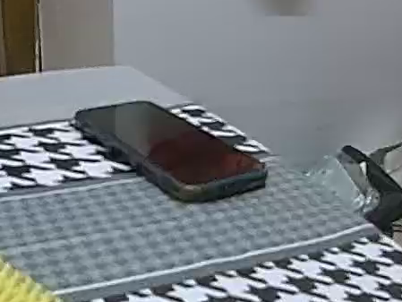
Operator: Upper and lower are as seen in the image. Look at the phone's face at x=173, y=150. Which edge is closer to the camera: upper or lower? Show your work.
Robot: Normal (right, down, forward): [0.07, -0.92, -0.40]
Result: the lower edge
